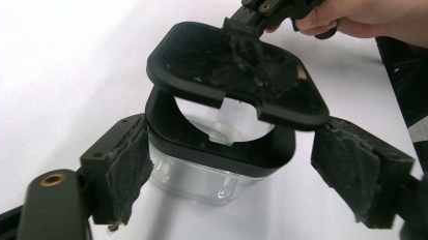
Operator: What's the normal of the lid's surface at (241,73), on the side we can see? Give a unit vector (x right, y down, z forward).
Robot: x=0.23, y=-0.68, z=-0.70
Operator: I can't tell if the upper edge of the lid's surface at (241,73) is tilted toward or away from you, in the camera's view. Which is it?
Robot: Away from me
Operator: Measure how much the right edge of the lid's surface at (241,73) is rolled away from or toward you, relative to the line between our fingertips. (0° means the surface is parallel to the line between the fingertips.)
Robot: 12 degrees away from me
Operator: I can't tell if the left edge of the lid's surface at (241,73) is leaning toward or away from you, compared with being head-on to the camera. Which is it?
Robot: Toward me
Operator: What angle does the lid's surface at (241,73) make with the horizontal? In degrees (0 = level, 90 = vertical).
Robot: 10 degrees
